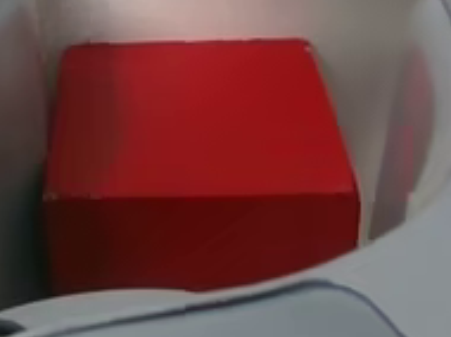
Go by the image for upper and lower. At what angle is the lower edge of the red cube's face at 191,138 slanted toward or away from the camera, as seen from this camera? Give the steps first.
Normal (right, down, forward): (0.05, -0.79, -0.61)
Result: 54 degrees toward
